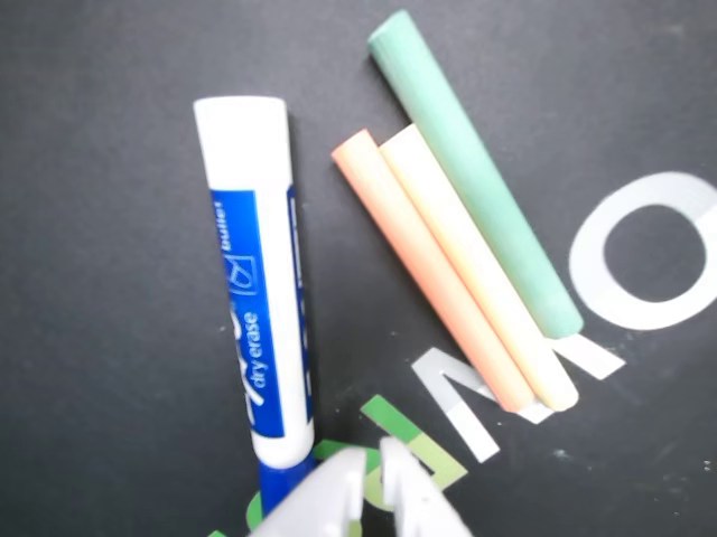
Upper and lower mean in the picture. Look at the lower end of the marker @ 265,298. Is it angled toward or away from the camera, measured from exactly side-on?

Away

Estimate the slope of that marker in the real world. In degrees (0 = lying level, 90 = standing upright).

1°

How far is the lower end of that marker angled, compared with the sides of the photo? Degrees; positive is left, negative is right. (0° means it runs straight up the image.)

-8

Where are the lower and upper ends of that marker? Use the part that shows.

294,506 and 236,97

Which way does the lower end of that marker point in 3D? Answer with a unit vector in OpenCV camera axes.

x=0.05, y=0.94, z=0.33

